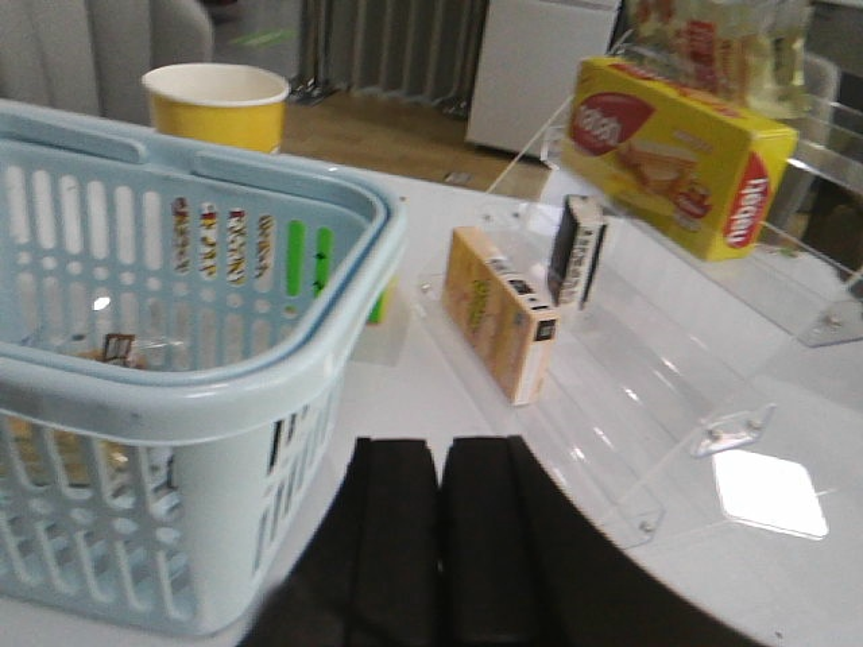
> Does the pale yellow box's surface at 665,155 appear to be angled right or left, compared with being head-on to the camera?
left
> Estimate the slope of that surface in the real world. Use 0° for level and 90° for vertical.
90°
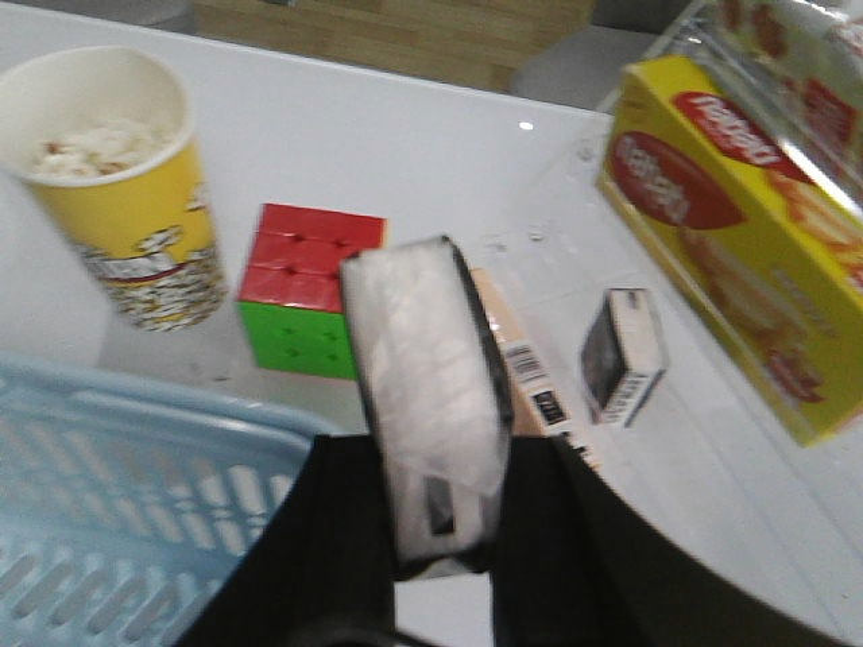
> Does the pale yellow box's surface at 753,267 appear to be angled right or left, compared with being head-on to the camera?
left
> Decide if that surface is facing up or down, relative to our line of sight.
down
